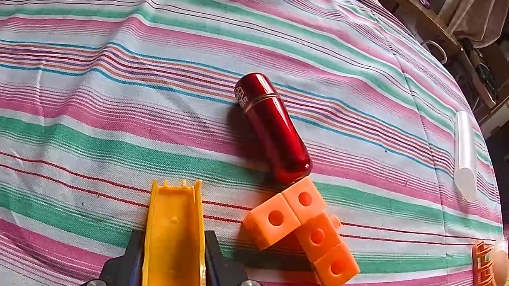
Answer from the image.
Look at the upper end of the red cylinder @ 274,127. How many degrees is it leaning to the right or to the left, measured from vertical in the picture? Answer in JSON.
{"direction": "left", "degrees": 24}

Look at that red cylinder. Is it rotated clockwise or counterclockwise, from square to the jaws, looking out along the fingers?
CCW.

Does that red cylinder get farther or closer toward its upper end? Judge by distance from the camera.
Farther.

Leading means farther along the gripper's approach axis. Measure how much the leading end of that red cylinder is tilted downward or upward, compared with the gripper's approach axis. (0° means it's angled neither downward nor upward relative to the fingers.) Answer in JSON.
{"direction": "up", "degrees": 56}

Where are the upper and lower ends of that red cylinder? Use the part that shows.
248,74 and 296,181

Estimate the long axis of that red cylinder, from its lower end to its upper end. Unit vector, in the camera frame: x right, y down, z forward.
(-0.36, -0.88, 0.31)

